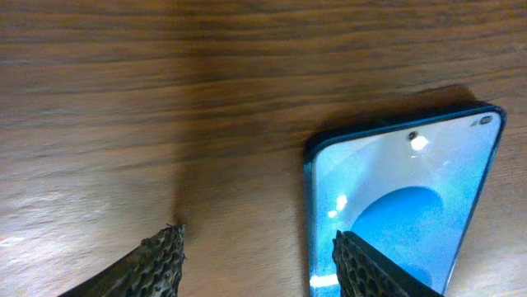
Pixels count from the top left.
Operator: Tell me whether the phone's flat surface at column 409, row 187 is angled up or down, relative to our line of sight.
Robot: down
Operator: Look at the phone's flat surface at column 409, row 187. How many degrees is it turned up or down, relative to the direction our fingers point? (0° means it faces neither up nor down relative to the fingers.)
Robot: down by 1°
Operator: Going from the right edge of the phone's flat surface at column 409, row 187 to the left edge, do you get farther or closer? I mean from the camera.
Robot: closer
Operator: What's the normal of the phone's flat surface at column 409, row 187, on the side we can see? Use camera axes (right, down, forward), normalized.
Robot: (0.18, 0.45, -0.88)
